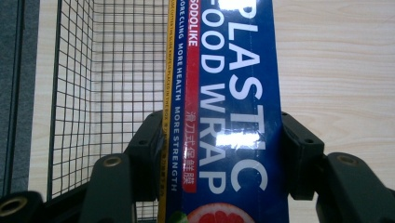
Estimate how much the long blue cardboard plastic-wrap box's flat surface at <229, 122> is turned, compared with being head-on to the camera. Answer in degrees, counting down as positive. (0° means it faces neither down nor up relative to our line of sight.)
-10
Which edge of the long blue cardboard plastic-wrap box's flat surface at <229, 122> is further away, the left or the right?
the right edge
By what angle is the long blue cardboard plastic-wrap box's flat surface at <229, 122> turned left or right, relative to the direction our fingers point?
right by 9 degrees
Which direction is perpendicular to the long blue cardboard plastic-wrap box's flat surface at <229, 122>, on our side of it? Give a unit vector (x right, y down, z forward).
x=0.13, y=-0.22, z=-0.97
